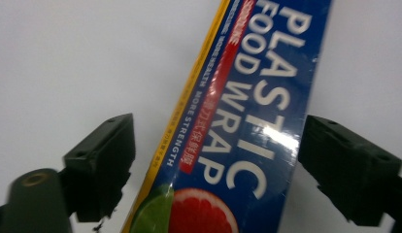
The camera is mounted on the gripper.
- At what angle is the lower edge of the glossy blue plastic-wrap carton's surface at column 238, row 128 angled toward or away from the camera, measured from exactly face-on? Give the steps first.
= Normal (right, down, forward): (-0.03, -0.29, -0.96)
Result: toward the camera by 14°
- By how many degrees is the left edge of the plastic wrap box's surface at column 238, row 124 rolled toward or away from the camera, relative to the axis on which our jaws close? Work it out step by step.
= Normal (right, down, forward): (-0.03, -0.29, -0.96)
Line between the fingertips: (1.00, 0.01, 0.03)
Result: away from the camera by 3°
